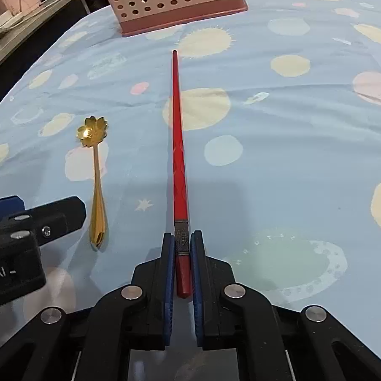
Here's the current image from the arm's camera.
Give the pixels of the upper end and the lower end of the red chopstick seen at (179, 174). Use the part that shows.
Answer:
(174, 50) and (184, 298)
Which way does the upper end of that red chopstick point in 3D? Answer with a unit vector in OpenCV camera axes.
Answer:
[-0.06, -0.81, 0.59]
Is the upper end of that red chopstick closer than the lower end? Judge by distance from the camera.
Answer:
No.
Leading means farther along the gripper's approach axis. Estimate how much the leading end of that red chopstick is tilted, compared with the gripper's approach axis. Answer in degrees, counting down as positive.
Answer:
-36
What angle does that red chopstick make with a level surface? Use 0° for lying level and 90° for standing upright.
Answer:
3°.
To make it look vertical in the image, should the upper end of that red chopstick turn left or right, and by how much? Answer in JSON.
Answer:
{"turn": "right", "degrees": 2}
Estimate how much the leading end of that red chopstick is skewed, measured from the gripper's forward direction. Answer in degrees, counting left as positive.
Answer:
3
